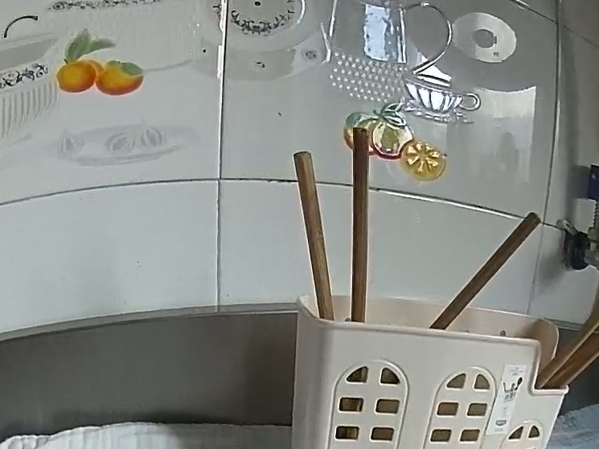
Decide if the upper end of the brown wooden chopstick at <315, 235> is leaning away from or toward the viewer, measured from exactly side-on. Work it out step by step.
Ends: upper <301, 151>; lower <326, 320>
Axis, lower to upper (right, down, forward): [-0.14, -0.91, -0.40]
Result: Toward.

